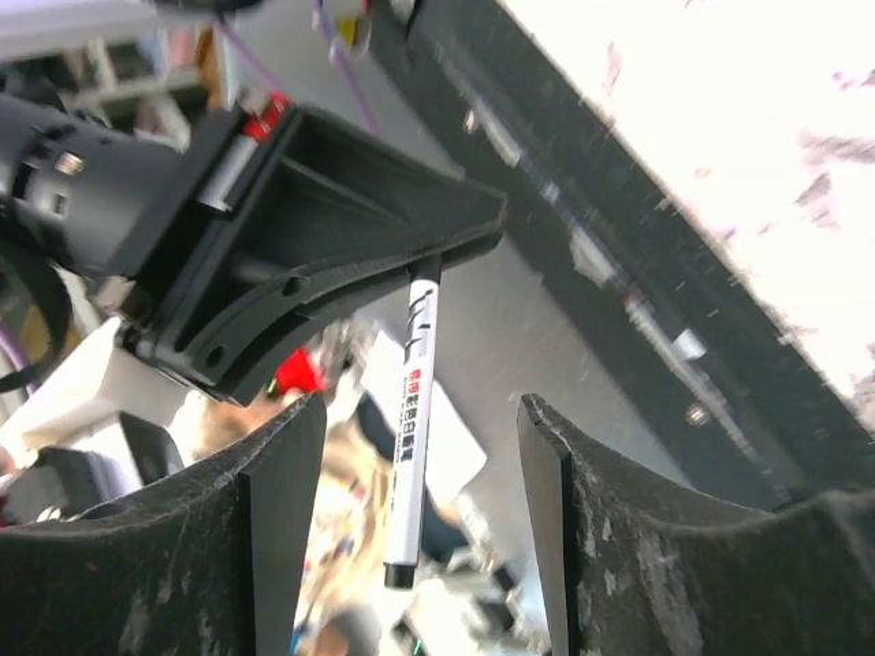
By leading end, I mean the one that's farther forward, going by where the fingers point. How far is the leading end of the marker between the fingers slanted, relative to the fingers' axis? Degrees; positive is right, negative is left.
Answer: 4
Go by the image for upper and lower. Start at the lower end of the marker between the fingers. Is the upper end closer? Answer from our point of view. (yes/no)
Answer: No.
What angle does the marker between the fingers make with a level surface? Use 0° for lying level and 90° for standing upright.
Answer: 35°.
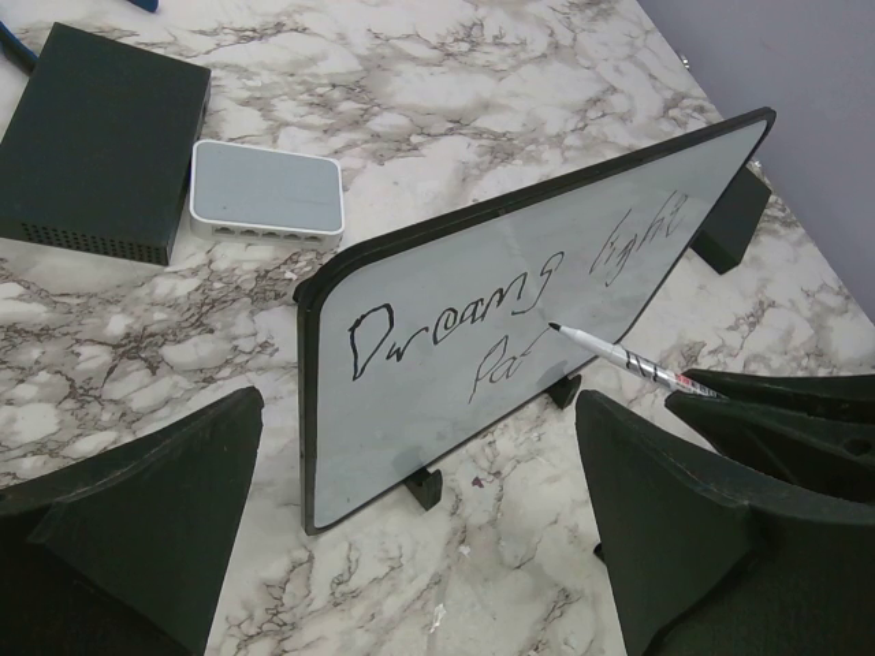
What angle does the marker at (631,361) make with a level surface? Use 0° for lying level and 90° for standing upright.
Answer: 23°.
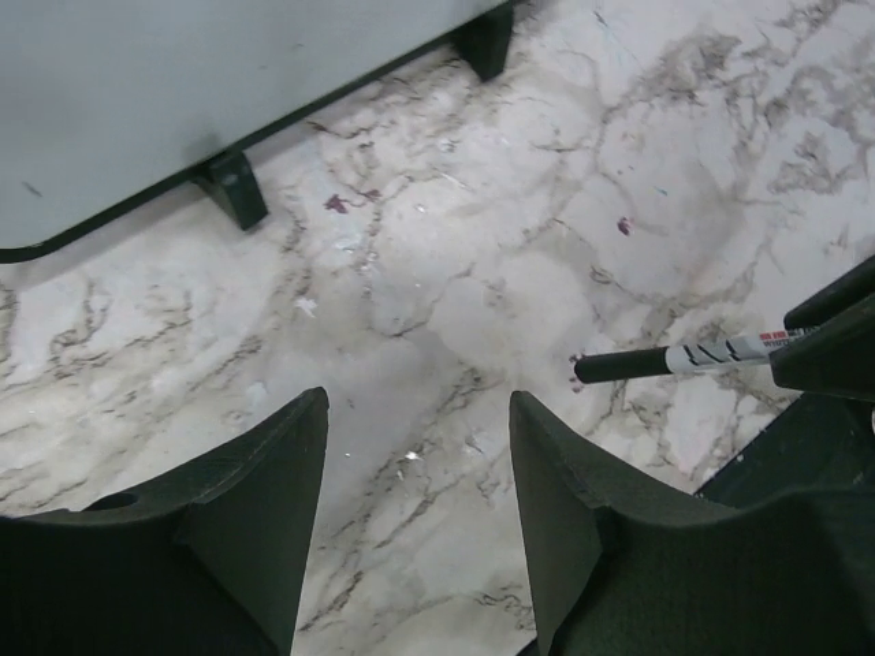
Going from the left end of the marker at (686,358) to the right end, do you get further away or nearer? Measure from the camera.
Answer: Nearer.
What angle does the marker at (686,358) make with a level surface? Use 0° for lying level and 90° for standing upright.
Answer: 75°.
